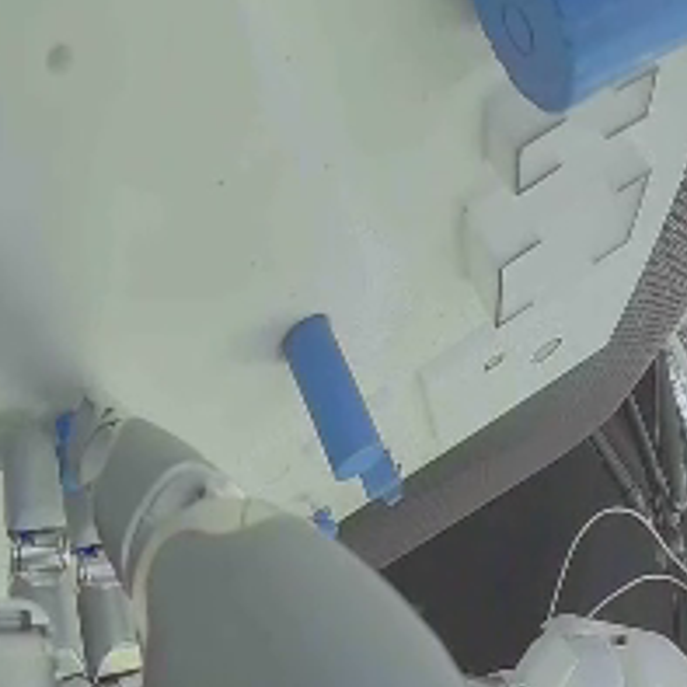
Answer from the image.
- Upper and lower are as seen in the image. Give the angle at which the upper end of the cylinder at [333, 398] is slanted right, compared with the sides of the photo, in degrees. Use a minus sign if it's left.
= -24
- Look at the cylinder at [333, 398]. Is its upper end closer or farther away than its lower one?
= Farther away.
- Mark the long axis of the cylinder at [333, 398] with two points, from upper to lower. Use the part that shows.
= [299, 324] and [366, 472]
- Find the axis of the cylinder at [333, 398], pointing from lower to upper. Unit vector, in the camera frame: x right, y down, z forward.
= [-0.46, -0.74, 0.49]
